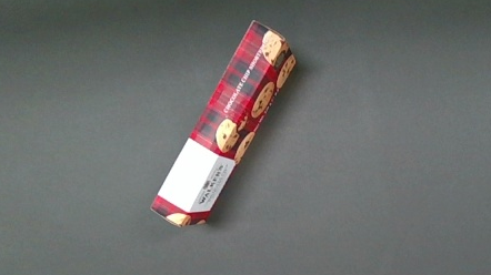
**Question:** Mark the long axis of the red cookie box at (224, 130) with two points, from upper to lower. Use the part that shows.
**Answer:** (278, 33) and (172, 223)

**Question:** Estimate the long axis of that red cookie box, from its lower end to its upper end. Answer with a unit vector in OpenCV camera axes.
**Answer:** [0.50, -0.86, 0.02]

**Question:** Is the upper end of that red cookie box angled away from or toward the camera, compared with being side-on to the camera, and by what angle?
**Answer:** 1 degree away from the camera

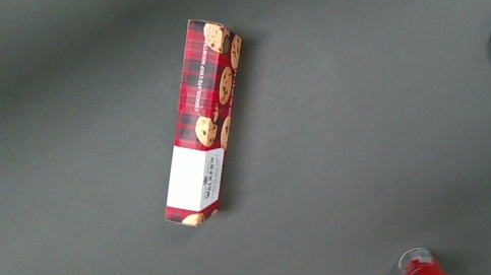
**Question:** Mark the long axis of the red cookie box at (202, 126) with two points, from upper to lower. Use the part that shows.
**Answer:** (216, 23) and (188, 225)

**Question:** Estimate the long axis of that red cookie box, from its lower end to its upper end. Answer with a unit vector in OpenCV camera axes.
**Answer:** [0.15, -0.99, -0.03]

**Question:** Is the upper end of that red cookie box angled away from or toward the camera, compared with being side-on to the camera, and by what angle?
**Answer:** 1 degree toward the camera

